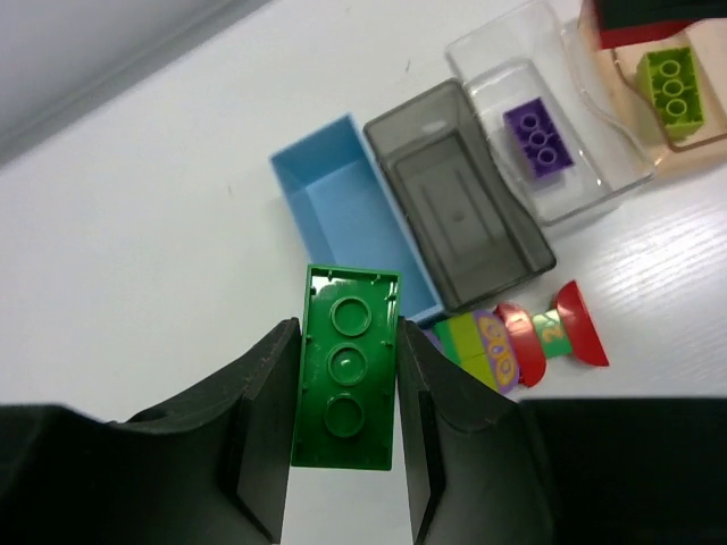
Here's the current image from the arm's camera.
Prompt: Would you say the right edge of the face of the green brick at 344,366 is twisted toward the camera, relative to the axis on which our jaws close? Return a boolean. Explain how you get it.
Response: Normal (right, down, forward): x=0.13, y=-0.25, z=-0.96
Line between the fingertips: x=1.00, y=-0.01, z=-0.01
Result: false

